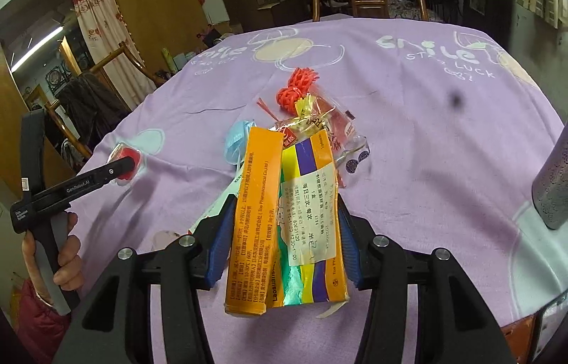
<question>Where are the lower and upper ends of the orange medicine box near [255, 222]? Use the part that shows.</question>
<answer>[246, 315] and [267, 128]</answer>
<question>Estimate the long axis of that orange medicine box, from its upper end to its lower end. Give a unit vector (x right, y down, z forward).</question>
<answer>x=-0.07, y=0.93, z=-0.36</answer>
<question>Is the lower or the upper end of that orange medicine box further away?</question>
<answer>The upper end</answer>
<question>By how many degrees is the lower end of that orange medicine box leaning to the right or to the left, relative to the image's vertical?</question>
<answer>To the left by 6 degrees</answer>
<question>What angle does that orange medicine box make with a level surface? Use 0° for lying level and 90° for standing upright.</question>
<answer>14 degrees</answer>
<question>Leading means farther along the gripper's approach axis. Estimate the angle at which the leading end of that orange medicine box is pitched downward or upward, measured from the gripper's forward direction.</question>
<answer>Upward by 44 degrees</answer>
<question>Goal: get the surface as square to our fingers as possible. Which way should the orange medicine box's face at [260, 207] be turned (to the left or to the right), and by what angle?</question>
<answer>Turn it to the left by 9 degrees</answer>
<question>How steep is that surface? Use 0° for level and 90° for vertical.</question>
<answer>26 degrees</answer>
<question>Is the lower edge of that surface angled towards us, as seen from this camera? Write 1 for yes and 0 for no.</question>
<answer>1</answer>
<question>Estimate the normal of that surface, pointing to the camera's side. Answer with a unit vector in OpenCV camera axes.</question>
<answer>x=0.11, y=-0.35, z=-0.93</answer>
